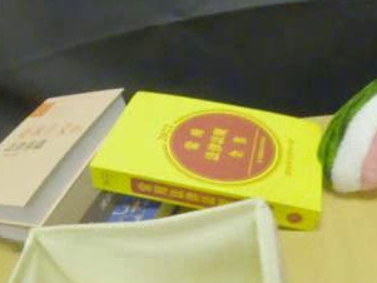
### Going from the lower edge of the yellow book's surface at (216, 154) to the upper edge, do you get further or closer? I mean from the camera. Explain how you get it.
Normal (right, down, forward): (0.03, -0.75, -0.66)
Result: further

